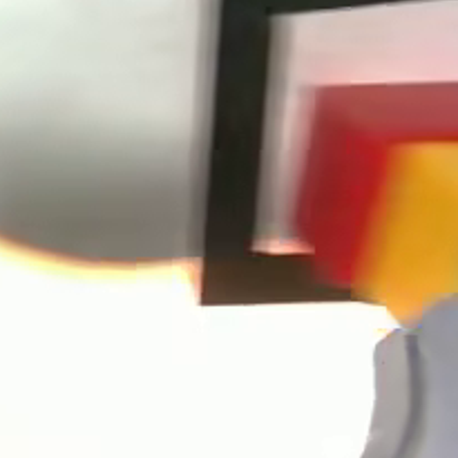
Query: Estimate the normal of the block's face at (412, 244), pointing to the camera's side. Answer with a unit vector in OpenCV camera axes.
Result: [-0.90, 0.09, -0.42]
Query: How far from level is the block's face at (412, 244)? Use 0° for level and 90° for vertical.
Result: 78°
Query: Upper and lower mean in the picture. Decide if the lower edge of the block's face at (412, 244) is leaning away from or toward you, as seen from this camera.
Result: away
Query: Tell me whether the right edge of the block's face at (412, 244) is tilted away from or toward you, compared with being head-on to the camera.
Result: toward
